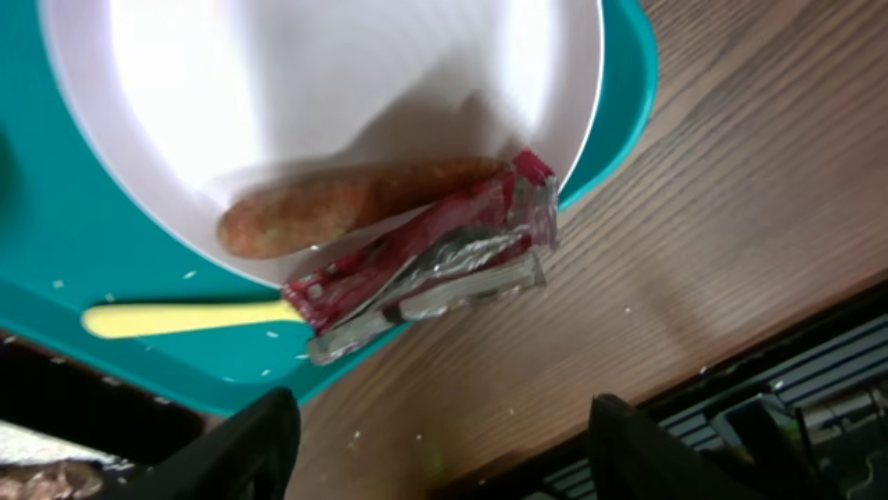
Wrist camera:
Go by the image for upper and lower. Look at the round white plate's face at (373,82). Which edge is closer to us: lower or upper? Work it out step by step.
Normal (right, down, forward): (0.08, 0.59, -0.81)
Result: upper
